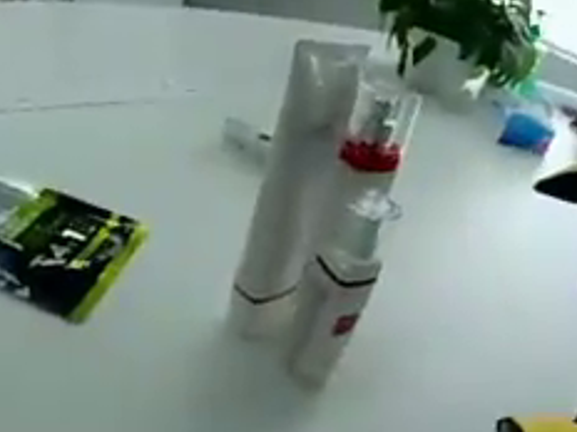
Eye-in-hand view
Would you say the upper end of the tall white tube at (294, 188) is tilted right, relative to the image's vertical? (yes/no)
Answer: yes
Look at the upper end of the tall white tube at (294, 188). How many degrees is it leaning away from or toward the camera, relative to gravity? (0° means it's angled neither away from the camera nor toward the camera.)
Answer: 1 deg away from the camera
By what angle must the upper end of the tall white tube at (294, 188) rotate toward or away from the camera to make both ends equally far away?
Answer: turn it 28 deg away from the camera
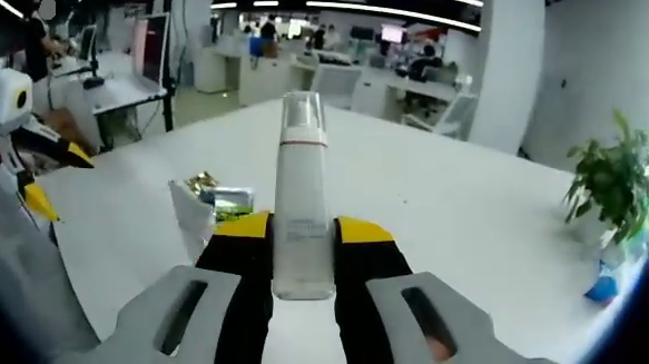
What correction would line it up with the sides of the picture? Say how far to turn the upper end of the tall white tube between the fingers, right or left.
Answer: 0 deg
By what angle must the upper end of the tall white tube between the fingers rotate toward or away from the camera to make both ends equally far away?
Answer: turn it 30 deg toward the camera
